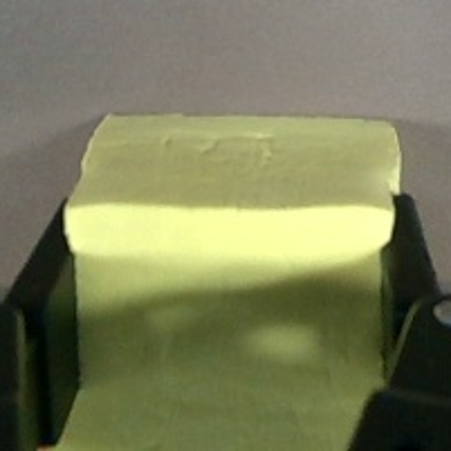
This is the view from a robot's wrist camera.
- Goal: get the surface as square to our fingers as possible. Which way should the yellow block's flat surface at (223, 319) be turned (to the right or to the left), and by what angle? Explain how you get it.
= Normal (right, down, forward): x=-0.09, y=0.42, z=-0.90
Fingers: x=0.06, y=-0.44, z=0.89
Result: turn it right by 2°
